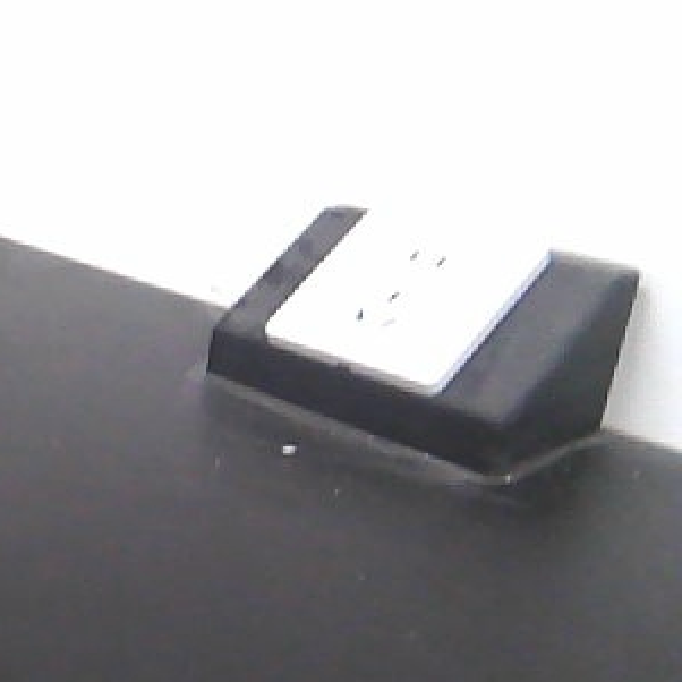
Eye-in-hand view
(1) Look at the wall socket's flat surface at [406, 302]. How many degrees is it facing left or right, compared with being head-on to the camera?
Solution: 11 degrees left
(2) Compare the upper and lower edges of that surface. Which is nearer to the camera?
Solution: the lower edge
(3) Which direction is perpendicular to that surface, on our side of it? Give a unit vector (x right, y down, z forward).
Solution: [-0.16, -0.73, -0.67]
